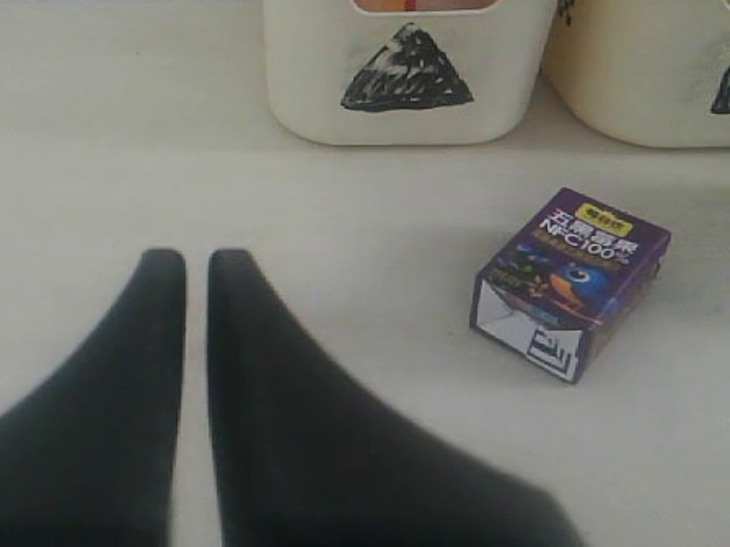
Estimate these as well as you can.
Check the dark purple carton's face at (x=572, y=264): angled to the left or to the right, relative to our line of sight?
to the right
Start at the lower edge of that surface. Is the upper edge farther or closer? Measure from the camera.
farther
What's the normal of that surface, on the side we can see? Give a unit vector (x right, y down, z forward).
x=0.08, y=-0.74, z=-0.67
